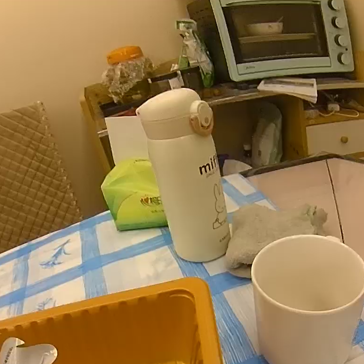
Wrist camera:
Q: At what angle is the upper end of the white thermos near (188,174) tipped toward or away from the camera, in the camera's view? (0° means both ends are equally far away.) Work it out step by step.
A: Ends: upper (166,89); lower (207,262)
Axis, lower to upper (right, down, forward): x=-0.21, y=-0.90, z=-0.38
Result: 23 deg toward.
